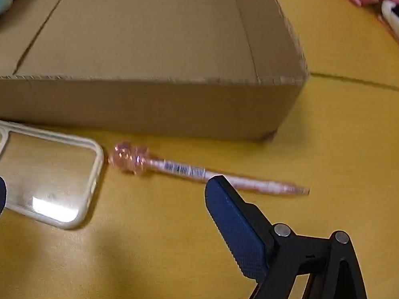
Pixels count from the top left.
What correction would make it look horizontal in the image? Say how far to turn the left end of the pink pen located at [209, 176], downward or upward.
Turn it down by 11°.
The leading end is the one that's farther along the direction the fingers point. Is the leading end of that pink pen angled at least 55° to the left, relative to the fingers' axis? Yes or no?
Yes.
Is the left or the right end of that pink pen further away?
Right.
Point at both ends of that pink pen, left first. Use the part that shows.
[109, 153] and [308, 193]
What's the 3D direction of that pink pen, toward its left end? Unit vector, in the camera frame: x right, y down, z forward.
x=-0.97, y=-0.21, z=-0.11
